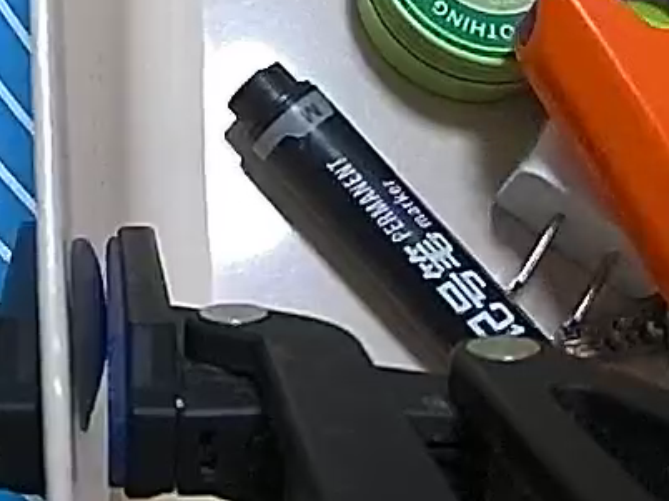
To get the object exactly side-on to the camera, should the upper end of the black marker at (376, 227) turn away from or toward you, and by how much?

turn it toward me by 6 deg

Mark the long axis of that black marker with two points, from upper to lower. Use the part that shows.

(238, 87) and (512, 367)

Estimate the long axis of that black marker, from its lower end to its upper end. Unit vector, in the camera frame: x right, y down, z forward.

(-0.69, -0.72, 0.11)

